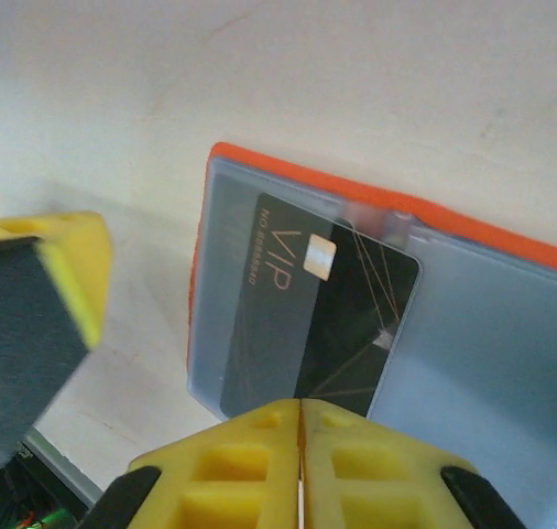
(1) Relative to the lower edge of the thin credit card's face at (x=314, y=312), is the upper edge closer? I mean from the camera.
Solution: Yes.
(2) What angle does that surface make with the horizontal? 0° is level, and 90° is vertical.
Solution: 4 degrees.
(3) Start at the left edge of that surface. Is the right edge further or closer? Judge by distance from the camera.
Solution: Closer.
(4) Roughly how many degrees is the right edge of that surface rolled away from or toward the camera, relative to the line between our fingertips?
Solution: Toward by 38 degrees.
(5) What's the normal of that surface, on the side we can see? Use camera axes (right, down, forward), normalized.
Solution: (-0.65, 0.18, -0.74)
